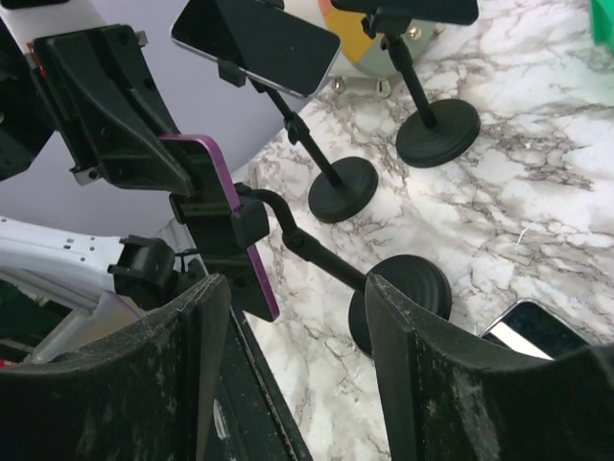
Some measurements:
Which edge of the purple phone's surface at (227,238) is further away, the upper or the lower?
The lower edge.
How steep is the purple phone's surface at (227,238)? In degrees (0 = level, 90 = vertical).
63 degrees.
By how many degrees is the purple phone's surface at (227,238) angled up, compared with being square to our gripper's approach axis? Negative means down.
14
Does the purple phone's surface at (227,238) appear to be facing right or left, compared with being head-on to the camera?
Left.
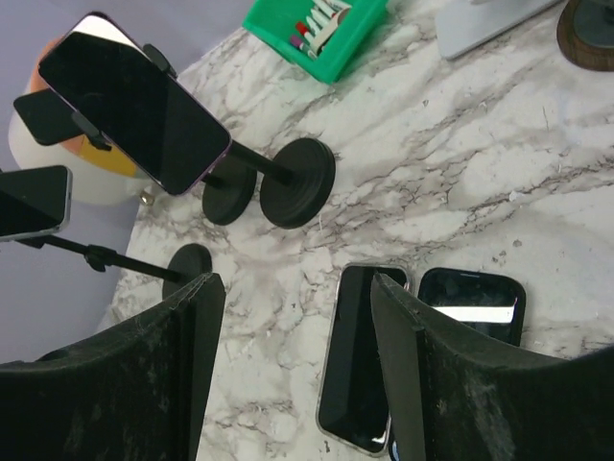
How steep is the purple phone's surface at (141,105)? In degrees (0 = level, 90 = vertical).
56 degrees.
